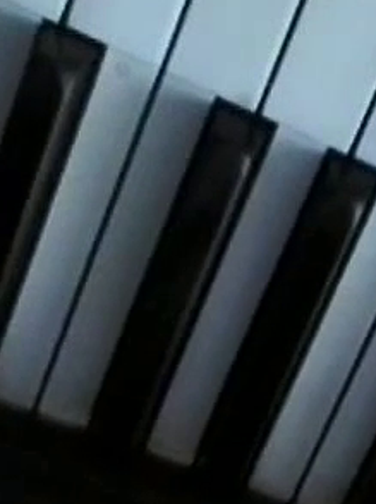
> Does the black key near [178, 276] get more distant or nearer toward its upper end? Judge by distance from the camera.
nearer
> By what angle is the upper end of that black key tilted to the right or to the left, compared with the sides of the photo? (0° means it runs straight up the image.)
22° right
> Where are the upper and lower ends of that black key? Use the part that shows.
[246, 109] and [109, 444]
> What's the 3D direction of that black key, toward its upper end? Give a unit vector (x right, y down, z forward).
x=0.35, y=-0.86, z=-0.38
